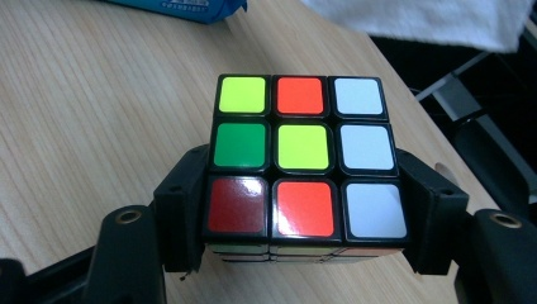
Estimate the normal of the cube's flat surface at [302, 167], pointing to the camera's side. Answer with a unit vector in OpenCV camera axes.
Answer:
x=0.00, y=-0.44, z=-0.90
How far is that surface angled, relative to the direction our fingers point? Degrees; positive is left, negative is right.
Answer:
1
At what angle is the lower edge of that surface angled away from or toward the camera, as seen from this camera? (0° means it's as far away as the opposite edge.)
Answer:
toward by 23 degrees
